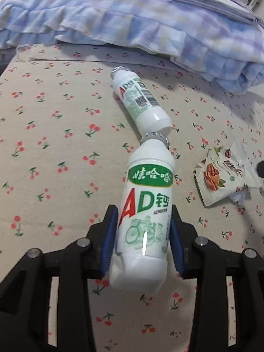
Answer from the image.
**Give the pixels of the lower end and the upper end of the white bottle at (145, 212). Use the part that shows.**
(135, 291) and (154, 132)

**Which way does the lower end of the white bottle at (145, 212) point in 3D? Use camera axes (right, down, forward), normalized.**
[-0.15, 0.83, -0.53]

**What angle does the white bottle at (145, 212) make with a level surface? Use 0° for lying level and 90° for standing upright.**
7°.

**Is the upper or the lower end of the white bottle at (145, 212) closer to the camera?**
Lower.

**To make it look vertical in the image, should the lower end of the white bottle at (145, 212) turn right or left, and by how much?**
Turn it 7° right.

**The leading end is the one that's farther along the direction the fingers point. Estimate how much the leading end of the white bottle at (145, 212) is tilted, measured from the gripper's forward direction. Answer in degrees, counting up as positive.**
39

